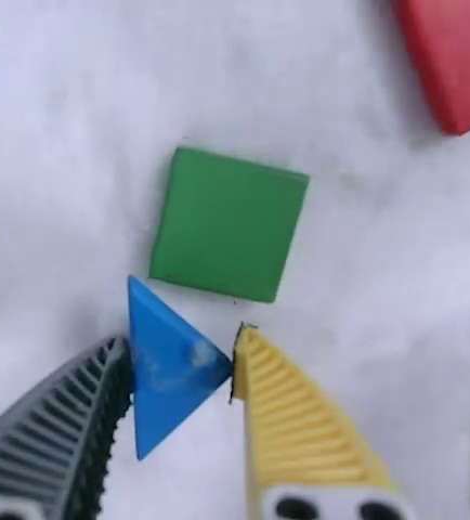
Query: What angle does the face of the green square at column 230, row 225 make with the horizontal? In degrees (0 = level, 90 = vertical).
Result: 1°
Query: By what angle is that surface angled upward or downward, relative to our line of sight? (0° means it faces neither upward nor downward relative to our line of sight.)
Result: Down by 9°
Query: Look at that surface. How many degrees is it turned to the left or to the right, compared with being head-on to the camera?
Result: Right by 7°
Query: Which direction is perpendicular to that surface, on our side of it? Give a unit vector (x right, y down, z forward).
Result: [0.12, 0.22, -0.97]
